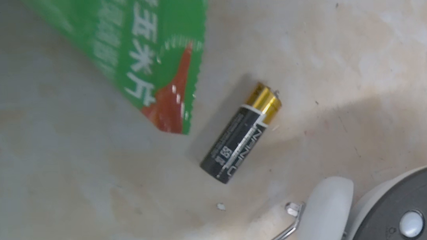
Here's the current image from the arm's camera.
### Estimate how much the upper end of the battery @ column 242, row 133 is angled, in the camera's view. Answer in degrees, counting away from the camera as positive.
2

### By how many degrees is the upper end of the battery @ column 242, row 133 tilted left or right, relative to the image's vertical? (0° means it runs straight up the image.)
right by 34°

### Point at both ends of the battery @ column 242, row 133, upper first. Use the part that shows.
column 272, row 89 and column 212, row 176

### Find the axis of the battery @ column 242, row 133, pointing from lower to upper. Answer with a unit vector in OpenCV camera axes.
x=0.59, y=-0.80, z=0.00

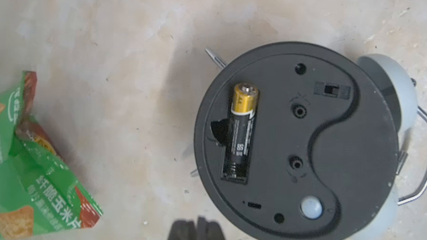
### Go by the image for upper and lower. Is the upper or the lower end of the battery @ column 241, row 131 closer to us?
the upper end

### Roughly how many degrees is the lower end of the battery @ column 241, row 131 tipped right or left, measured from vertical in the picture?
left by 7°

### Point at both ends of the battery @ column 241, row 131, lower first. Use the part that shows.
column 234, row 182 and column 247, row 83

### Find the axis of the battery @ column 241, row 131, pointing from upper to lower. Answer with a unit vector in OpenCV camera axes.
x=-0.12, y=0.91, z=0.39

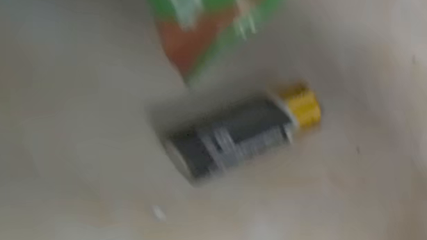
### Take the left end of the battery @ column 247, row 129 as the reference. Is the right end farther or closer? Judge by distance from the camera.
farther

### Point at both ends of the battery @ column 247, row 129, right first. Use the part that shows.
column 317, row 98 and column 172, row 163

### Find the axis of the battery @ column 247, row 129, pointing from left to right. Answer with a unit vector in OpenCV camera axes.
x=0.84, y=-0.45, z=0.30

